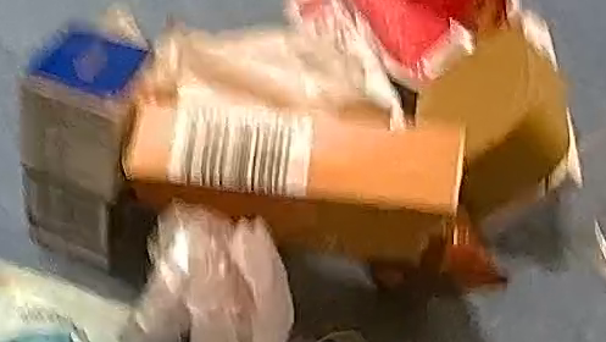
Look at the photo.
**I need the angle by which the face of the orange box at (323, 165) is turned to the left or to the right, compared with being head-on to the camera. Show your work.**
Normal (right, down, forward): x=0.05, y=-0.33, z=-0.94
Result: To the right by 5°

